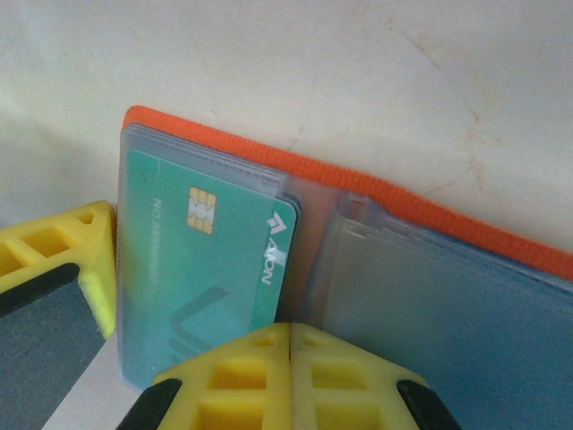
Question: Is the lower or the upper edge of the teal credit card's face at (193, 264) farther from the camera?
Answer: lower

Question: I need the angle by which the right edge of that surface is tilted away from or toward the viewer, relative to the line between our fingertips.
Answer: 25 degrees toward

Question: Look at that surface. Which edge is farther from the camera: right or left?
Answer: left

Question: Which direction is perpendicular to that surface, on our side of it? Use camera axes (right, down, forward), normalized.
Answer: x=-0.43, y=0.25, z=-0.87

